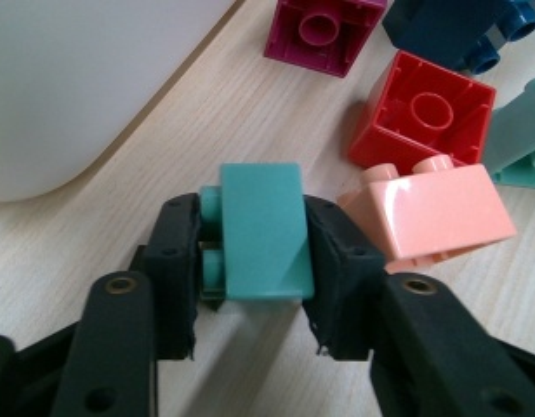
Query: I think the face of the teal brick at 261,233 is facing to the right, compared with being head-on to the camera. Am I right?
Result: yes
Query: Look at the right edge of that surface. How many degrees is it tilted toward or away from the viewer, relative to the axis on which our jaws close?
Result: away by 2 degrees
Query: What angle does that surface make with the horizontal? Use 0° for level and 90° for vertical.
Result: 2 degrees
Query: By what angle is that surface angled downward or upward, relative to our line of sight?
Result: up by 16 degrees
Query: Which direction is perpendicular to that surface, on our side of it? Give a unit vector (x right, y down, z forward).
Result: (0.16, -0.34, -0.93)
